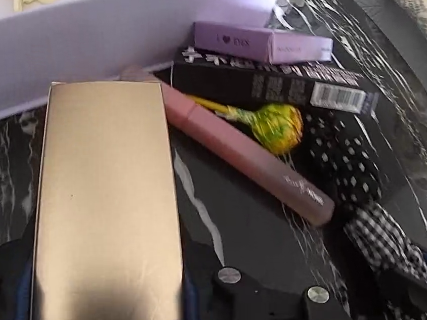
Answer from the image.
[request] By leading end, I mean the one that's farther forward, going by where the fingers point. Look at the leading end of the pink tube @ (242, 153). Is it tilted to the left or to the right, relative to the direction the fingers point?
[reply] Left.
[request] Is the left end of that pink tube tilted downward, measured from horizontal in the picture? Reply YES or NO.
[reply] NO
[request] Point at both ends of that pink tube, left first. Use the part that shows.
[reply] (151, 92) and (329, 219)
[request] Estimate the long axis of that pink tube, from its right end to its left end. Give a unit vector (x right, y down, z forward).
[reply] x=-0.82, y=-0.57, z=-0.05
